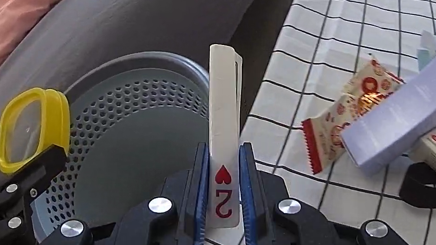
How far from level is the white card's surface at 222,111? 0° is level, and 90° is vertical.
21°
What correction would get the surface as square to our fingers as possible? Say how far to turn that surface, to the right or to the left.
turn it left by 8°
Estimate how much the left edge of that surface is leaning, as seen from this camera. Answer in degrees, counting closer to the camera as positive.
6
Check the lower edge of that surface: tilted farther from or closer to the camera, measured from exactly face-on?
closer
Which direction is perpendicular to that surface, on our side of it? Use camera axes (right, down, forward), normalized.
[0.09, -0.29, -0.95]
